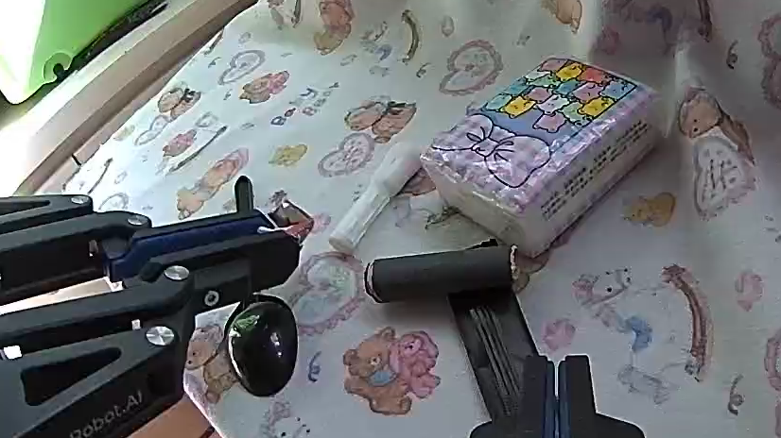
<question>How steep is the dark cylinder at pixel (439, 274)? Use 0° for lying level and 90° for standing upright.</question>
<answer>2 deg</answer>
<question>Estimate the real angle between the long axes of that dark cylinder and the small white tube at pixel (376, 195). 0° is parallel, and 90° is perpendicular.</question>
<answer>59 deg</answer>
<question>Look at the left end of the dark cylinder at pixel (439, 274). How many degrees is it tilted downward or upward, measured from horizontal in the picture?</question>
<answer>down by 8 deg</answer>
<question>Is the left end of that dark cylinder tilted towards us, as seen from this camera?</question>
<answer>no</answer>
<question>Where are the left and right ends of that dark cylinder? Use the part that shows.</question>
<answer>(364, 284) and (514, 264)</answer>
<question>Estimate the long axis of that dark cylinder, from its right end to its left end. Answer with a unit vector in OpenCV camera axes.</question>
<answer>x=-0.95, y=0.14, z=0.27</answer>
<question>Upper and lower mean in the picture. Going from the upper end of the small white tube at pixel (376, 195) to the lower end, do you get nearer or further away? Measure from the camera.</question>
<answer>nearer</answer>
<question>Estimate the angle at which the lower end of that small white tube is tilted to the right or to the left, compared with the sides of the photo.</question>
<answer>left by 37 deg</answer>
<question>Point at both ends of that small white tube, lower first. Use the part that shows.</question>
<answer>(335, 250) and (417, 142)</answer>
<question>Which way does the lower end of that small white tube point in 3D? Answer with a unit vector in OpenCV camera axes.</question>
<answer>x=-0.54, y=0.74, z=-0.40</answer>
